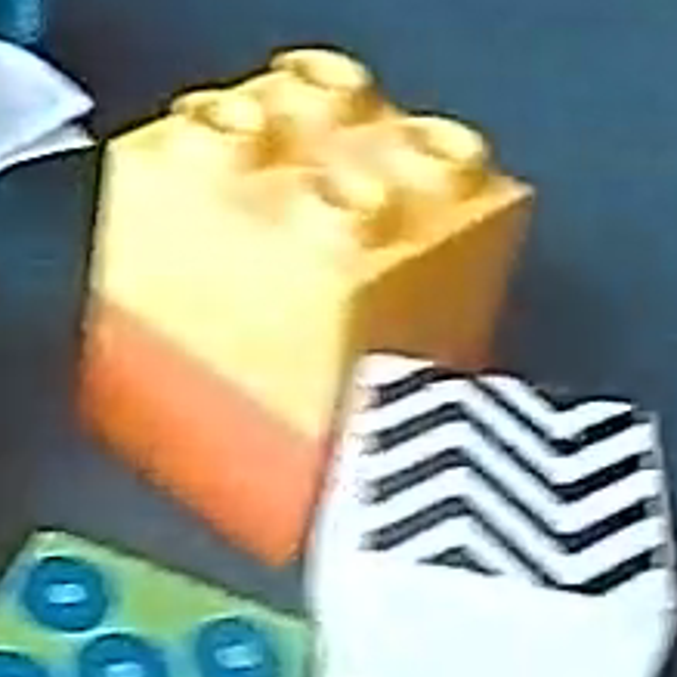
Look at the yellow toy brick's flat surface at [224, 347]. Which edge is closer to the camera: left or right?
the right edge

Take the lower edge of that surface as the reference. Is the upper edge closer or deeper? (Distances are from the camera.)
closer

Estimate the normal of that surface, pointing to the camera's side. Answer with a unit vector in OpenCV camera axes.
(-0.59, 0.38, -0.72)

